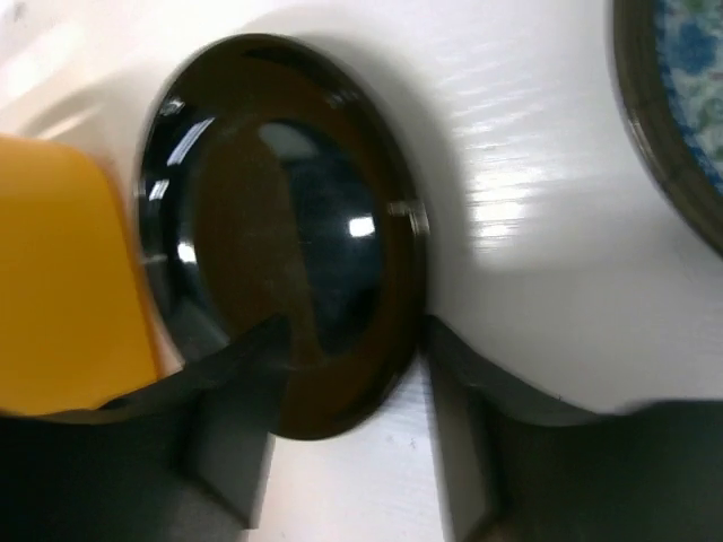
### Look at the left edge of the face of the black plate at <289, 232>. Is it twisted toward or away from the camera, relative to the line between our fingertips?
away

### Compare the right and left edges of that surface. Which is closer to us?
right

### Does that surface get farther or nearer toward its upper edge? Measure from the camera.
nearer

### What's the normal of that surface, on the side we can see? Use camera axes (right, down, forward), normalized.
(-0.57, 0.19, -0.80)

